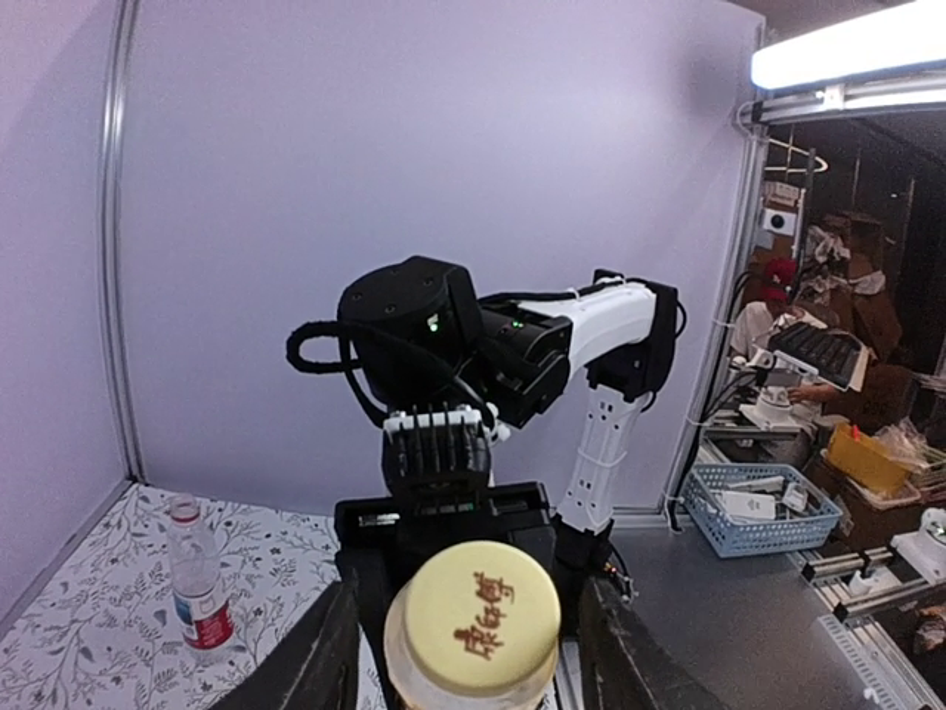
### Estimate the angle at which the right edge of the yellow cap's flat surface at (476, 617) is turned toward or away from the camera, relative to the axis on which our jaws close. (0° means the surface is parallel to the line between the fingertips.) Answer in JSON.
{"direction": "away", "degrees": 1}

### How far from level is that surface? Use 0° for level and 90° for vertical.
29°

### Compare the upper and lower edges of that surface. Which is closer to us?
lower

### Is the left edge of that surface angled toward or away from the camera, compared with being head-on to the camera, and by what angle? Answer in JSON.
{"direction": "toward", "degrees": 2}

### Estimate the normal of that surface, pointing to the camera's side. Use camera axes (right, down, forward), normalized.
[0.02, -0.68, -0.74]

